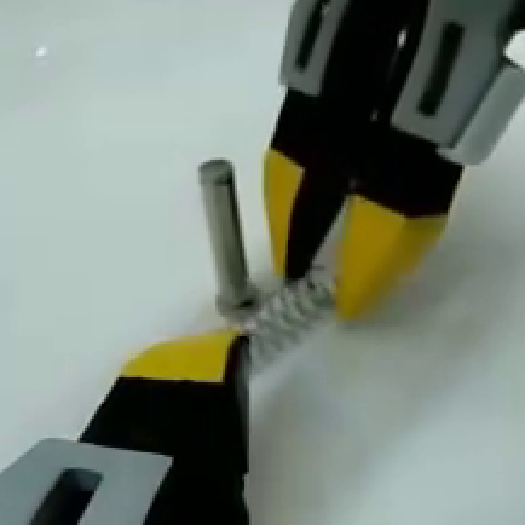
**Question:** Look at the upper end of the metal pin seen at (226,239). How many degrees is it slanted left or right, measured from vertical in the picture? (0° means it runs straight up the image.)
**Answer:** Left by 10°

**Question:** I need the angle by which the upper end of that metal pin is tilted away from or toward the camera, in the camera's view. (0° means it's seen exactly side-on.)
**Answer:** Toward by 40°

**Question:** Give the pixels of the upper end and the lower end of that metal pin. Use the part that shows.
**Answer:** (214,160) and (241,317)

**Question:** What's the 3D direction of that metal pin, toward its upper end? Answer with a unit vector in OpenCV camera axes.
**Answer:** (-0.08, -0.73, -0.67)

